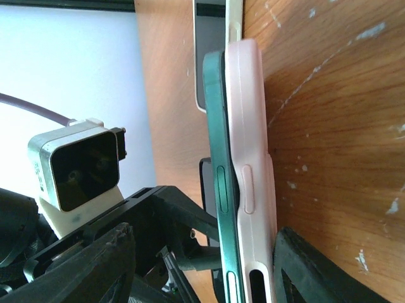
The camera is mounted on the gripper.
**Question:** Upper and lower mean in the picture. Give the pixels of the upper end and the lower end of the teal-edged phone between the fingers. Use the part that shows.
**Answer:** (212,52) and (235,302)

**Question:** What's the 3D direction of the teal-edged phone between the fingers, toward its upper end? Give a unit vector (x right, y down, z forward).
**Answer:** (-0.10, -0.99, -0.08)

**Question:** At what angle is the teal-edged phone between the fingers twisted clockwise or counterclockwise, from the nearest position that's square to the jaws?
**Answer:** 5° CCW.

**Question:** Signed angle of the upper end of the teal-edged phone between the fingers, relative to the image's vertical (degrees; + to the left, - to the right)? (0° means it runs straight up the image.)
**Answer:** 5

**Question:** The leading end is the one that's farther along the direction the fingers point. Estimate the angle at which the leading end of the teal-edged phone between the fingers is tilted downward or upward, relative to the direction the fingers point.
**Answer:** 67° up.

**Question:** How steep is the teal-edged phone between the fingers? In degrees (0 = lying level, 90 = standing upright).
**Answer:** 0°.

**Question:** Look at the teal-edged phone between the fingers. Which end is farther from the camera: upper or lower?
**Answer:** Lower.

